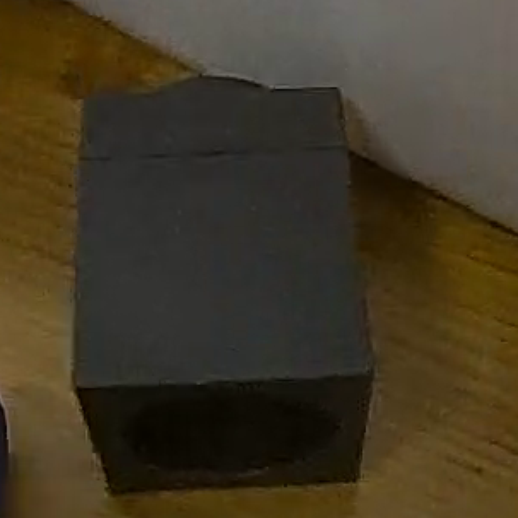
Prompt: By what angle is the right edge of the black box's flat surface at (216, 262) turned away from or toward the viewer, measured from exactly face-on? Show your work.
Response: Normal (right, down, forward): (-0.01, -0.50, -0.87)
Result: 2 degrees toward the viewer

